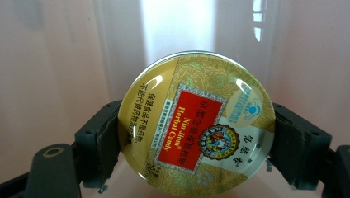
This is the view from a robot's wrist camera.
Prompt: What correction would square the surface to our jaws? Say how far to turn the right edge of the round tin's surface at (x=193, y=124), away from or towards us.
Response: turn it away from us by 2 deg

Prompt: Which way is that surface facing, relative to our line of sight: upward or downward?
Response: downward

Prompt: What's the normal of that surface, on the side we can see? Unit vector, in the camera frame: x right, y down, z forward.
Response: [-0.03, 0.28, -0.96]

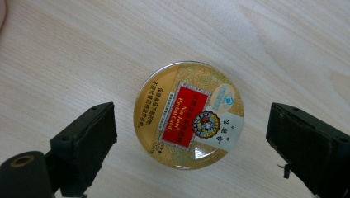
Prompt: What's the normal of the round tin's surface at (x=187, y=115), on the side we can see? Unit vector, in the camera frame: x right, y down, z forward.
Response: [0.06, 0.16, -0.99]

